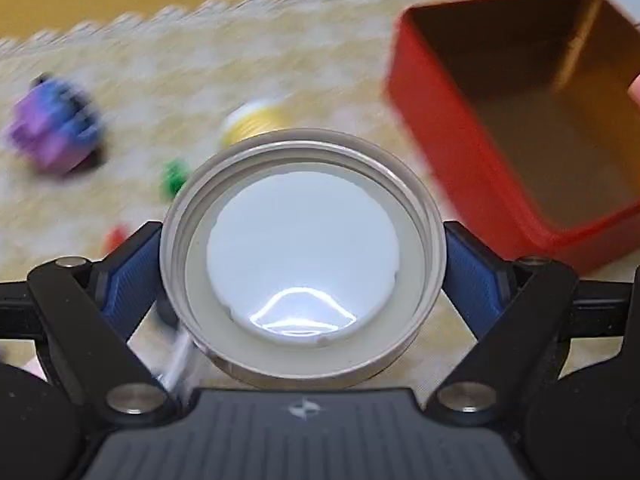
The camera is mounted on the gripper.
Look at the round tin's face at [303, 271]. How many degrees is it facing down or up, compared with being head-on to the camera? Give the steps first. Normal (right, down, forward): [0.02, -0.41, -0.91]
Result: 21° up
